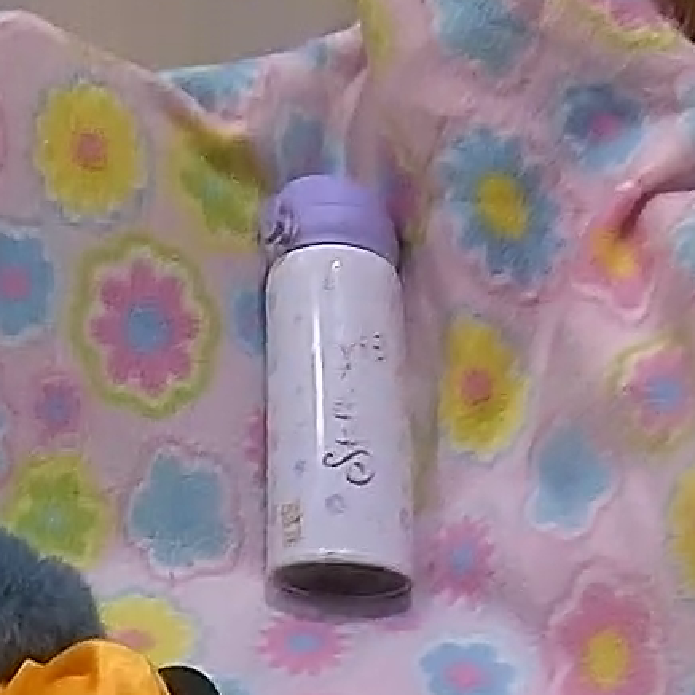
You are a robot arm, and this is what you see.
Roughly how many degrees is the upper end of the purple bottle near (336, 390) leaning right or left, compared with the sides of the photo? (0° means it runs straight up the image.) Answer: left by 1°
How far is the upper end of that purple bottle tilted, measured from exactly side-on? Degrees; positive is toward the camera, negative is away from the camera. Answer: -27
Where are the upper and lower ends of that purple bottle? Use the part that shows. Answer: (326, 176) and (336, 606)
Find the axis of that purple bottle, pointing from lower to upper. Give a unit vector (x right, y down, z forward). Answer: x=0.00, y=-0.88, z=0.47
